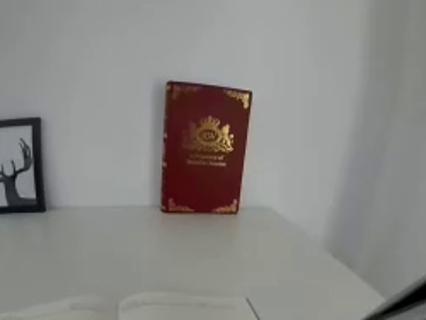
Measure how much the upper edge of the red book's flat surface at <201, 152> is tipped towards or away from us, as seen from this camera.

5° towards

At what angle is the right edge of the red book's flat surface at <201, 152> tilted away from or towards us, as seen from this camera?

7° away

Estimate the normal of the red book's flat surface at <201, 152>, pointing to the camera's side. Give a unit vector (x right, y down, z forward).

x=0.17, y=0.12, z=-0.98

